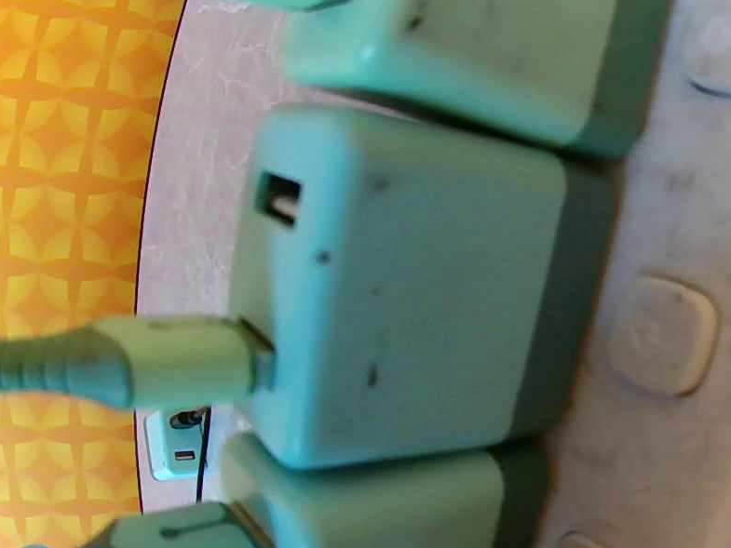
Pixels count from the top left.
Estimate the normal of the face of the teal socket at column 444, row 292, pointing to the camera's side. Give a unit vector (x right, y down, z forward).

(0.44, 0.25, -0.86)

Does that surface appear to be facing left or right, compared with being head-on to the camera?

right

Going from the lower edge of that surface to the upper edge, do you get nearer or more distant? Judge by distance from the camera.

nearer

